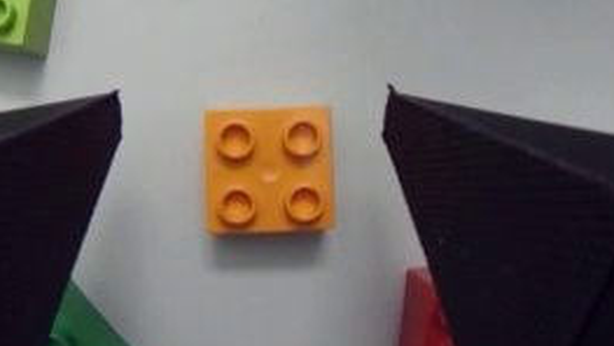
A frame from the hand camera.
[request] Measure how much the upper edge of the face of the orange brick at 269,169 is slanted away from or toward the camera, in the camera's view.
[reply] toward by 1°
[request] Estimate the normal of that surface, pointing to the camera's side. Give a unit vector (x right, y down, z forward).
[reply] [0.14, 0.03, -0.99]
